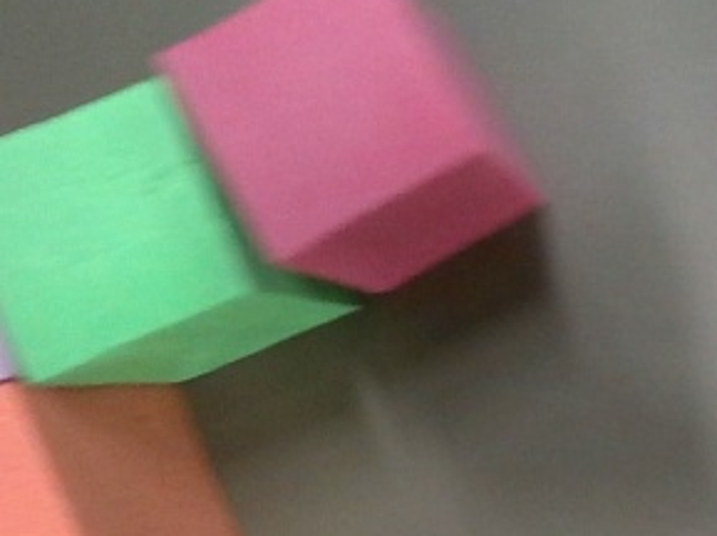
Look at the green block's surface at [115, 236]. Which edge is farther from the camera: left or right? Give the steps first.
Normal (right, down, forward): [-0.39, -0.10, -0.92]
Result: the left edge
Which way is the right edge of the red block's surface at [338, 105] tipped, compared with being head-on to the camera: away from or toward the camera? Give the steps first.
Normal (right, down, forward): [-0.34, -0.04, -0.94]
Result: toward the camera
